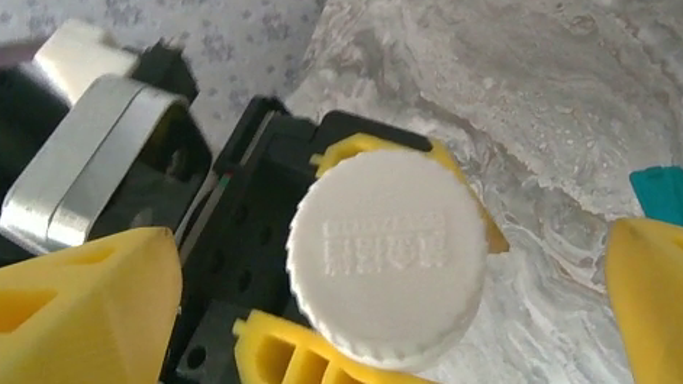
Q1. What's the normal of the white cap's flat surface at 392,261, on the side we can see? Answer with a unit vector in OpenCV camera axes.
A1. (-0.11, -0.25, -0.96)

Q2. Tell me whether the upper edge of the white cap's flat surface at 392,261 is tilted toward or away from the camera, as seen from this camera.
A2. away from the camera

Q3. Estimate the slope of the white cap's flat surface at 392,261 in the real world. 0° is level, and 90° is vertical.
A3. 48 degrees

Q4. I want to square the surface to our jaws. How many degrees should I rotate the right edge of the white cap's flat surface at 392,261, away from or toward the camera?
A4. turn it away from the camera by 2 degrees

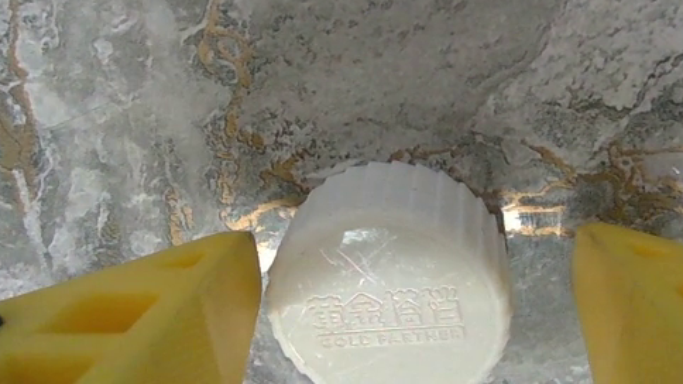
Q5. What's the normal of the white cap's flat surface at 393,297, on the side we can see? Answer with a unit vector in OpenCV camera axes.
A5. (-0.19, 0.53, -0.82)

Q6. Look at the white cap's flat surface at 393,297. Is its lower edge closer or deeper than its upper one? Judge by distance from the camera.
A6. deeper

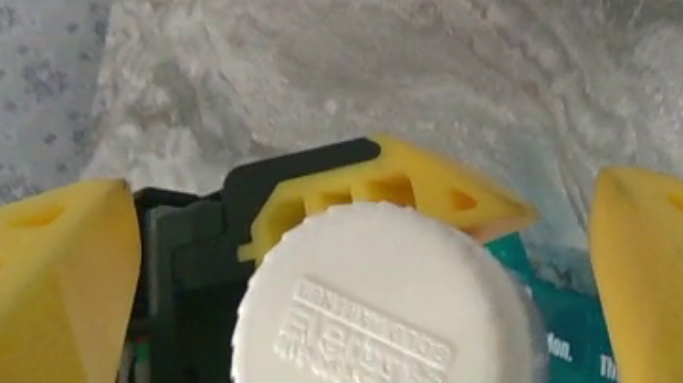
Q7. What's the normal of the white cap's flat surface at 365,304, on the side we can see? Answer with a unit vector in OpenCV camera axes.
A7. (-0.32, -0.21, -0.92)

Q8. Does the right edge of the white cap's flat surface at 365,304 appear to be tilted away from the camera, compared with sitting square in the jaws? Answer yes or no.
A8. no

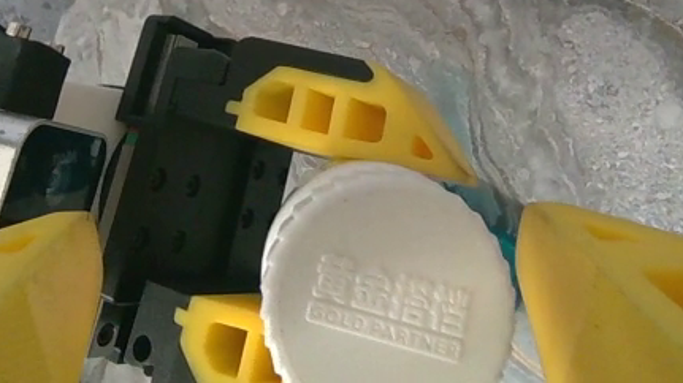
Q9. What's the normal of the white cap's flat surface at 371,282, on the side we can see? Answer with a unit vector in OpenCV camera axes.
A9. (-0.02, 0.06, -1.00)

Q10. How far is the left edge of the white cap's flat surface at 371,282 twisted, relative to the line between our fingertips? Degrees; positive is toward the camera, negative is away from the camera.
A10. -4

